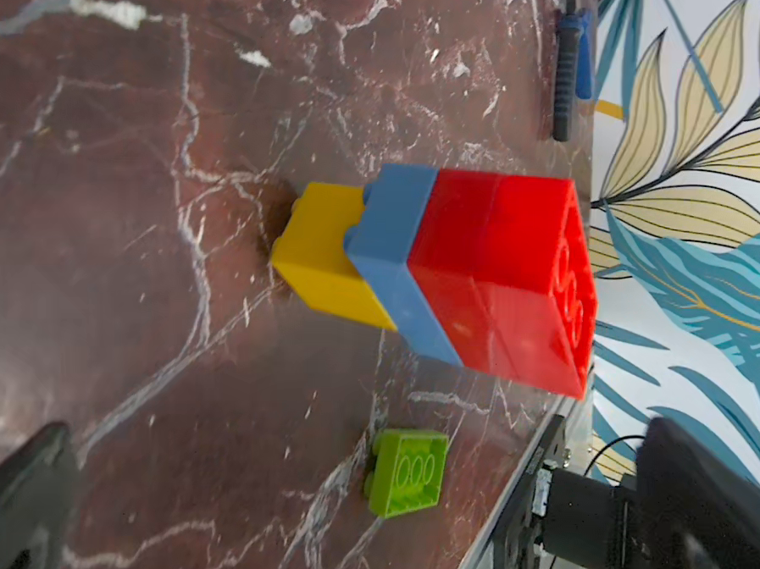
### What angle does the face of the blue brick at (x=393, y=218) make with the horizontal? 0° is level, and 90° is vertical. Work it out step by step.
Normal (right, down, forward): (-0.39, -0.44, -0.81)
Up: (0.87, 0.17, -0.47)
Result: 88 deg

